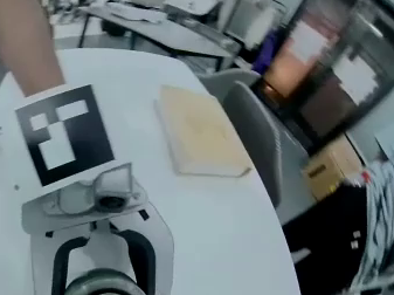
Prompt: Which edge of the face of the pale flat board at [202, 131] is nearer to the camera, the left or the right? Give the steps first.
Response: Normal (right, down, forward): [0.40, -0.63, -0.66]
Result: Left

